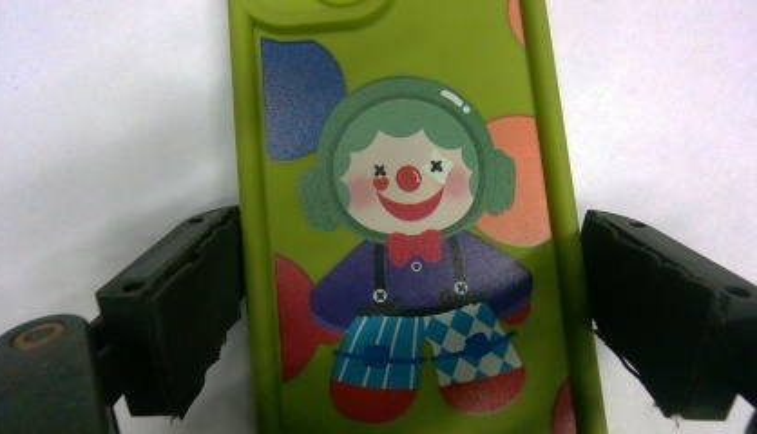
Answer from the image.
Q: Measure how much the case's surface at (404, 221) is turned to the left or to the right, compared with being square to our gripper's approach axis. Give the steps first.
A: Normal (right, down, forward): [0.00, -0.09, -1.00]
Fingers: [-0.01, -0.30, 0.95]
Result: 1 deg left.
